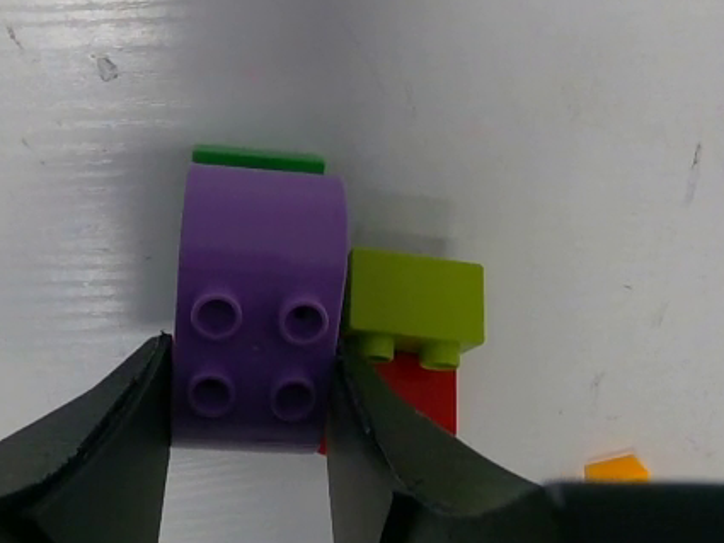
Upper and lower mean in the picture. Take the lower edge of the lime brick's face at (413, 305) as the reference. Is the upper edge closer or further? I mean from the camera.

further

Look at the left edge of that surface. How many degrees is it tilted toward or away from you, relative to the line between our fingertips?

10 degrees toward

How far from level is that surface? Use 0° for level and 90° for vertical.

35 degrees

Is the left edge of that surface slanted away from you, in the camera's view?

no

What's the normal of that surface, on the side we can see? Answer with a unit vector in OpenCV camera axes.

[0.28, -0.23, -0.93]

